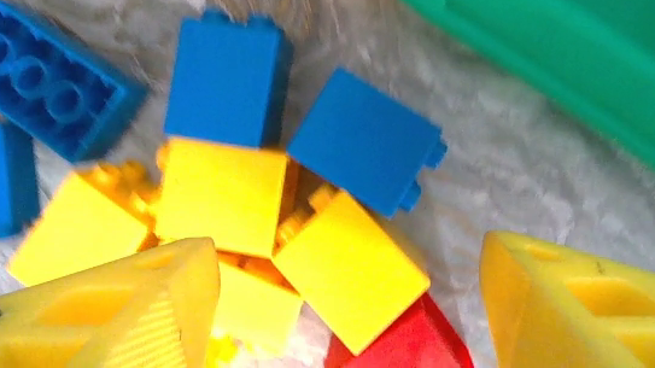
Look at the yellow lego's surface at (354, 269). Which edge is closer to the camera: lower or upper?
The upper edge.
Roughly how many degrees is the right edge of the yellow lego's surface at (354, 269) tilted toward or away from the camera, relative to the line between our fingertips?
Toward the camera by 5 deg.
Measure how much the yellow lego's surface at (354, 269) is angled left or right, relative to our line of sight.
Left by 5 deg.
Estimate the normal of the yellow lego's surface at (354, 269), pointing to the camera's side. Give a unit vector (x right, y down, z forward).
x=-0.13, y=0.13, z=-0.98
